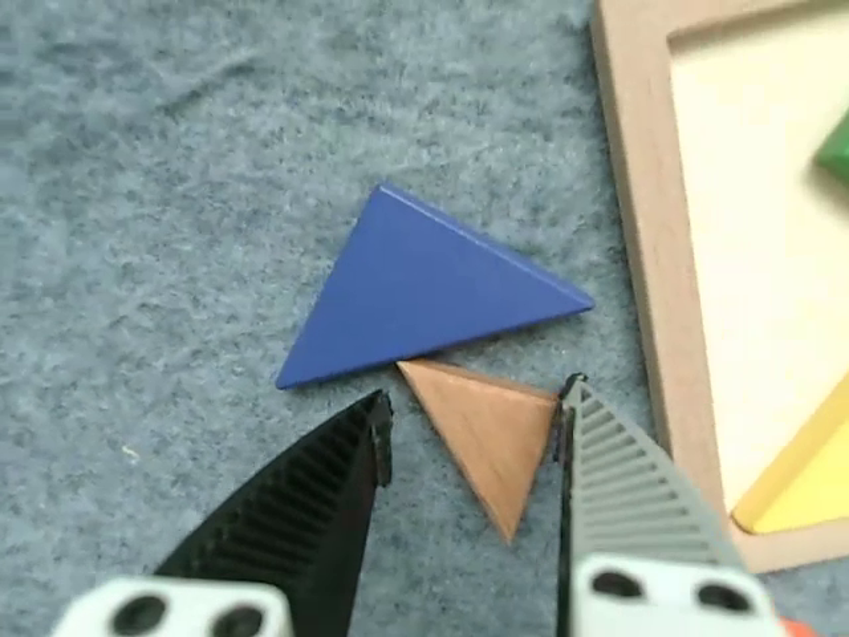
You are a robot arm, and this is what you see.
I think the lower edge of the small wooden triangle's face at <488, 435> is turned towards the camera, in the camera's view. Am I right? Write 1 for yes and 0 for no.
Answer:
0
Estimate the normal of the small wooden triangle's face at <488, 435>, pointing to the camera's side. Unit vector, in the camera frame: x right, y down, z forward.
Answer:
[-0.02, 0.21, -0.98]
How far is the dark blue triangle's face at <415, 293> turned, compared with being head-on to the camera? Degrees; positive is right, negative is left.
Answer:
-3
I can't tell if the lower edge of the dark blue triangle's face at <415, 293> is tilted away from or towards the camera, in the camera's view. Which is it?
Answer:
away from the camera
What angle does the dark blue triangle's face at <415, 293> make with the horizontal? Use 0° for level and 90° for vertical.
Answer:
0 degrees
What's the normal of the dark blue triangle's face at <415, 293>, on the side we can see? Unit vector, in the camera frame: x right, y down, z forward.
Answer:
[-0.04, 0.25, -0.97]
